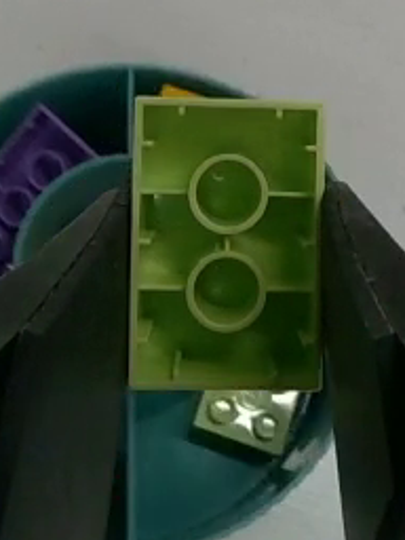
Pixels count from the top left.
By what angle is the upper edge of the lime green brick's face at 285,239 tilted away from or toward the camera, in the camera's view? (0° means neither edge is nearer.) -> 4 deg toward
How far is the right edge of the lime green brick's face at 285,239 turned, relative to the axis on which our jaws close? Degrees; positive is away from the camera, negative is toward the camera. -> 3
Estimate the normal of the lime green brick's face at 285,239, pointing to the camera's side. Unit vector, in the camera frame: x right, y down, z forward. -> [-0.02, 0.11, -0.99]
